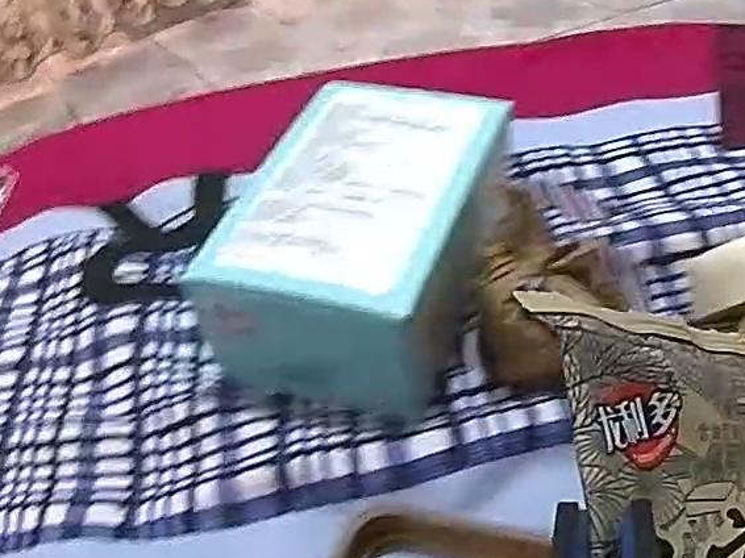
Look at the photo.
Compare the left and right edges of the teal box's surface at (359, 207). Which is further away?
the left edge
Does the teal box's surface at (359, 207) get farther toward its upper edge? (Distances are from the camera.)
yes
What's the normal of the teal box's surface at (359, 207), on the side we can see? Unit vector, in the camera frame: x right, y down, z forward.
(-0.12, -0.71, -0.69)
